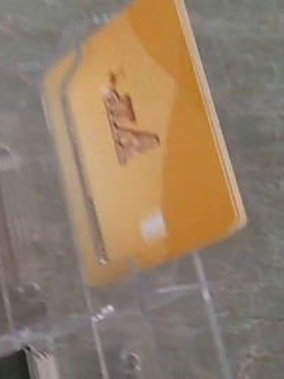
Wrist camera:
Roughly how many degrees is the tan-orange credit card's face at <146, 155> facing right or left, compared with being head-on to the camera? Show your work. Normal (right, down, forward): (-0.54, -0.15, -0.83)
Result: 33 degrees left
